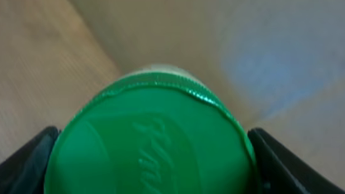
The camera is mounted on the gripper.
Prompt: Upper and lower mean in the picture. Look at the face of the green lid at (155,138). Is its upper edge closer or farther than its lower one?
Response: closer

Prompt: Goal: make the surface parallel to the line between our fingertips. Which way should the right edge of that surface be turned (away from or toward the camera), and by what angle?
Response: turn it 1° away from the camera

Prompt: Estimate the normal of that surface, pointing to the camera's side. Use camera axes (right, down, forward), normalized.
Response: (0.02, 0.36, -0.93)

